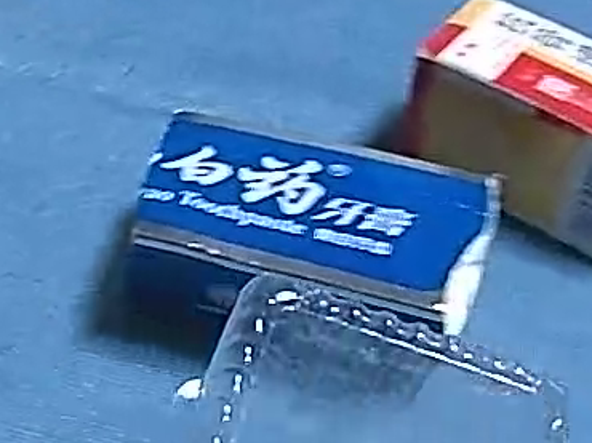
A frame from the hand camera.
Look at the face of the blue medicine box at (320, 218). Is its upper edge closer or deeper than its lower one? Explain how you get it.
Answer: Normal (right, down, forward): [0.04, -0.71, -0.70]
Result: deeper
